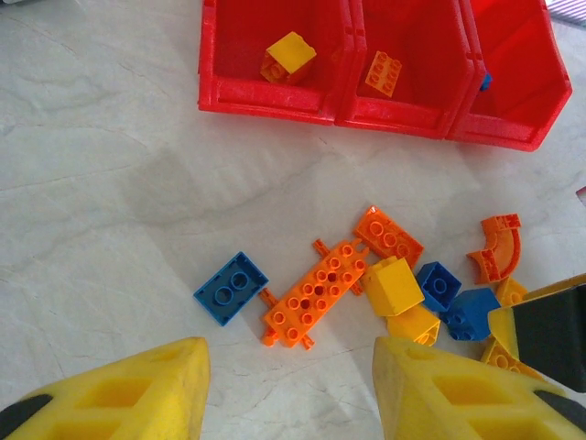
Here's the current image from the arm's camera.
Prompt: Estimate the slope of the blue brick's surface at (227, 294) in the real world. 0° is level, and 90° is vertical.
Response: 7°

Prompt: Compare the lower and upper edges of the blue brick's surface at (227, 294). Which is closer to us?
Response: lower

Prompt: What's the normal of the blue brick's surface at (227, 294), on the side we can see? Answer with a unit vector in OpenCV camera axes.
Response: [0.20, -0.36, -0.91]

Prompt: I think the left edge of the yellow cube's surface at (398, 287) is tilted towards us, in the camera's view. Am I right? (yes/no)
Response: yes

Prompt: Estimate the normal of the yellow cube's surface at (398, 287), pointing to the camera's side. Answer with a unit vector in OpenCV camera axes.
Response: [0.30, -0.28, -0.91]

